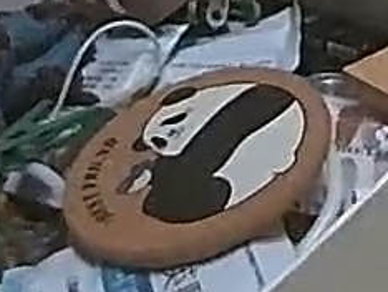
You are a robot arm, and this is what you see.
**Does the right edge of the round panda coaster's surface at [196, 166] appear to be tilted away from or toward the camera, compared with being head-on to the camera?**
Toward

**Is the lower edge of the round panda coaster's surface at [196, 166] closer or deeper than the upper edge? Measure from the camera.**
Closer

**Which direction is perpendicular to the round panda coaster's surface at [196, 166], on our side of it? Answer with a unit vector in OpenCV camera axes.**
(-0.38, -0.75, -0.53)

